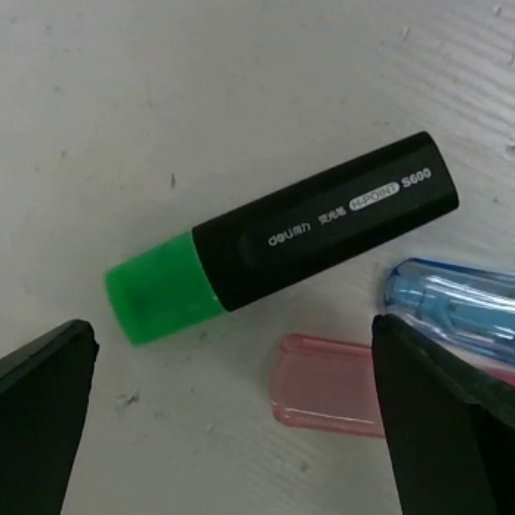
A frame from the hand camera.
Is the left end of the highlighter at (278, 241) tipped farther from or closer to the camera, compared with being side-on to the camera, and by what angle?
Farther by 2 deg
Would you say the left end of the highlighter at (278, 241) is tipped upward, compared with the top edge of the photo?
No
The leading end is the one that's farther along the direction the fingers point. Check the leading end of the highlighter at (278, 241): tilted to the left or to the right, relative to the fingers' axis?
Right
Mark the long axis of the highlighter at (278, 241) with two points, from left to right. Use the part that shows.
(115, 314) and (446, 166)
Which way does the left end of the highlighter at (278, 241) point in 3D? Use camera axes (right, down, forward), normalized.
[-0.91, 0.41, 0.08]
